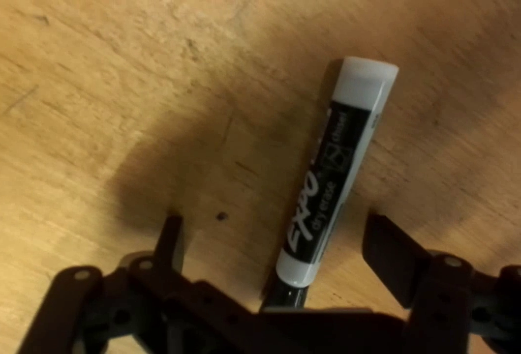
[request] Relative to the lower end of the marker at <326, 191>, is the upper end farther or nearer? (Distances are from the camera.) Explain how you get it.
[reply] Ends: upper <376, 60>; lower <279, 315>
Axis, lower to upper (right, down, forward): [0.28, -0.91, -0.31]
Result: Nearer.
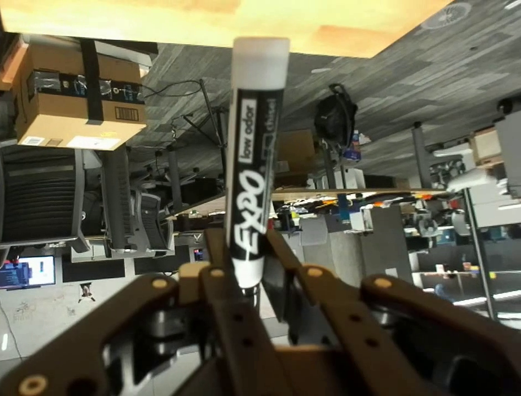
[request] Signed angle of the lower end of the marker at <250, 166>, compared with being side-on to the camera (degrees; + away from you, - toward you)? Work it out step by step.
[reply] Ends: lower <242, 288>; upper <259, 37>
Axis, upper to lower (right, down, forward): [-0.07, 0.94, 0.34]
Result: 17
